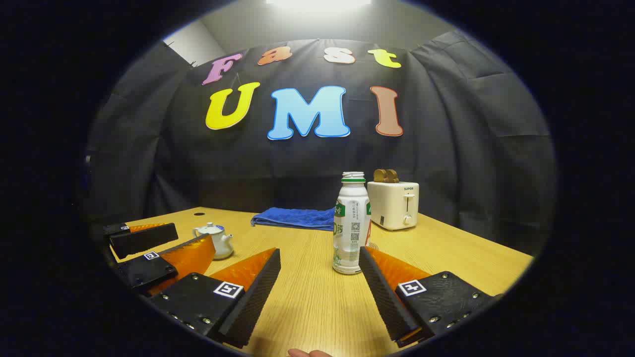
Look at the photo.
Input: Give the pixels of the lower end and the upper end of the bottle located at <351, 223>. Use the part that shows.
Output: <342, 274> and <356, 172>
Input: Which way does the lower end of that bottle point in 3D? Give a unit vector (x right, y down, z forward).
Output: [-0.07, 1.00, -0.01]
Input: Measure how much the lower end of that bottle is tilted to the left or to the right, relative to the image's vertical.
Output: to the left by 8 degrees
